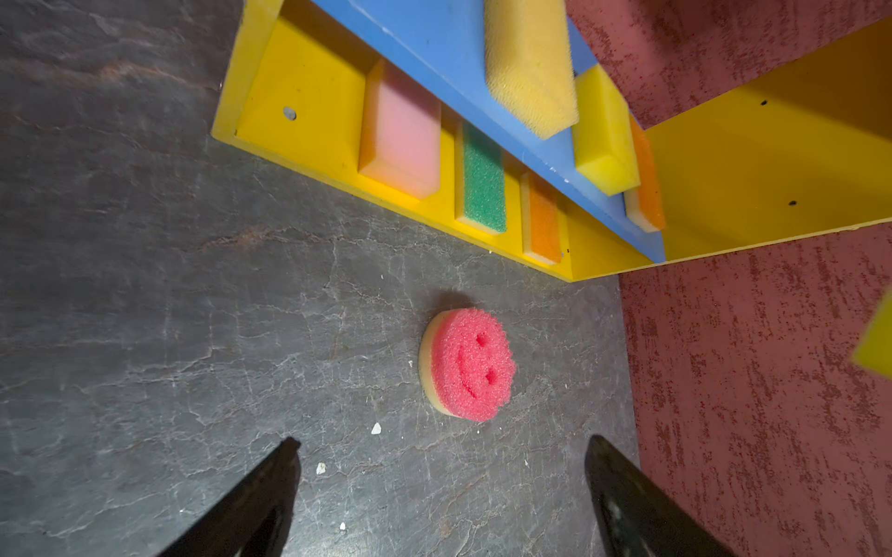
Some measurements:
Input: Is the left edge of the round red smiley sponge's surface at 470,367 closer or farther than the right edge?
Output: Closer.
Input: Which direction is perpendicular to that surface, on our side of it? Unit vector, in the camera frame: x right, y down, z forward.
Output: [0.66, -0.19, -0.73]
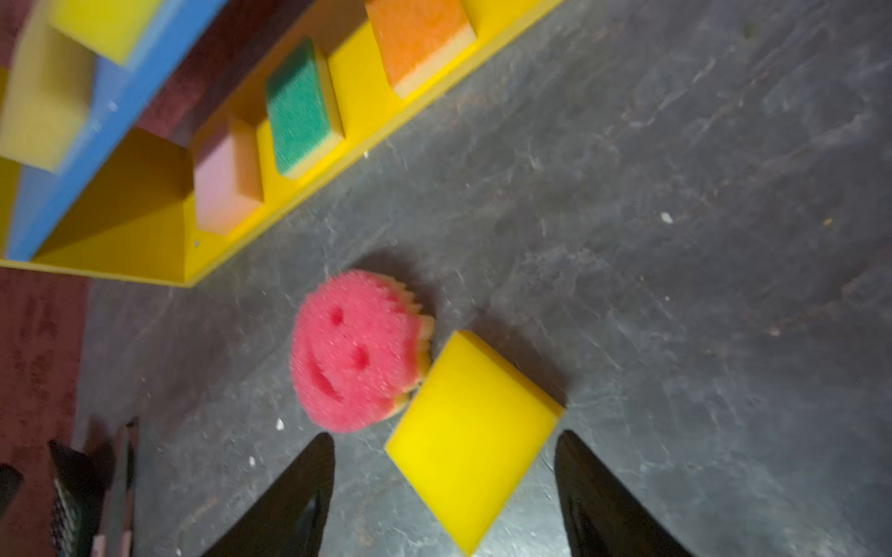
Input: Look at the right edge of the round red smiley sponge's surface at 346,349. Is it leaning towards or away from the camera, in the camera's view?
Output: Towards the camera.
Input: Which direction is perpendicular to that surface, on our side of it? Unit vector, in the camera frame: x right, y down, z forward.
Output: [-0.45, -0.12, -0.88]
